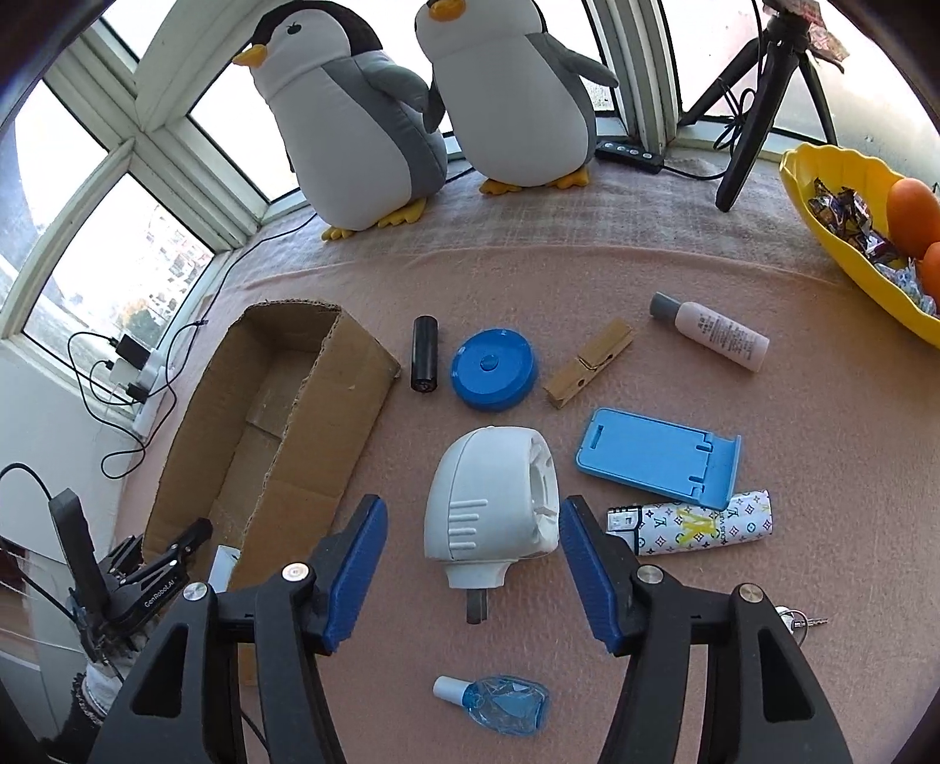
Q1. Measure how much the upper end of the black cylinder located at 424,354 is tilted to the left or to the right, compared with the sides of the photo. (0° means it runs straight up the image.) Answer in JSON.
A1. {"direction": "right", "degrees": 3}

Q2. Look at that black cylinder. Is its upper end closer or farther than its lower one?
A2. farther

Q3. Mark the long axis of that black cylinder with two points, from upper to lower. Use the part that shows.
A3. 426,316 and 423,392

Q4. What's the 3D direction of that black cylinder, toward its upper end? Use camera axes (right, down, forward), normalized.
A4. [-0.03, -0.86, 0.52]

